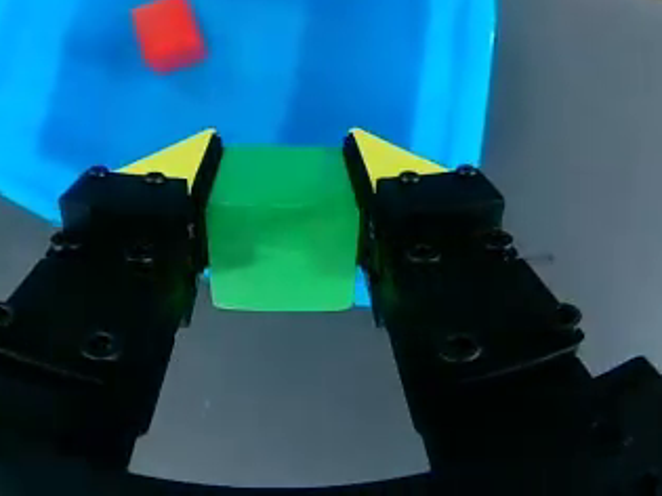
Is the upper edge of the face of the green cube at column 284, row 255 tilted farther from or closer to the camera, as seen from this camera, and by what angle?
closer to the camera by 35 degrees
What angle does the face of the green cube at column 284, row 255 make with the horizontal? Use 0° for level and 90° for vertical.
21 degrees
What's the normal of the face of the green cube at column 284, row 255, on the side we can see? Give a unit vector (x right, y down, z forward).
[0.13, 0.56, -0.82]
